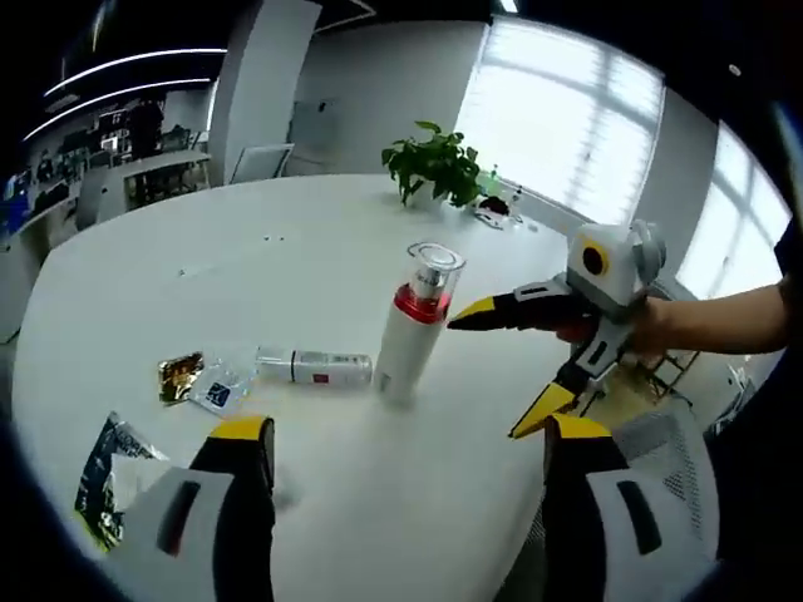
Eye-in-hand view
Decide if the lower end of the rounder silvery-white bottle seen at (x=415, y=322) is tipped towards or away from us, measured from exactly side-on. away from us
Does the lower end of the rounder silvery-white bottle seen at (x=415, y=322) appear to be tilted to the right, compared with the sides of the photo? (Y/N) N
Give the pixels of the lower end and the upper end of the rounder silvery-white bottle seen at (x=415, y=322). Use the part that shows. (x=387, y=398) and (x=441, y=245)
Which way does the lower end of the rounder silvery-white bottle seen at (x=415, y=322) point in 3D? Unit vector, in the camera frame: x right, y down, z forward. [-0.26, 0.84, 0.48]
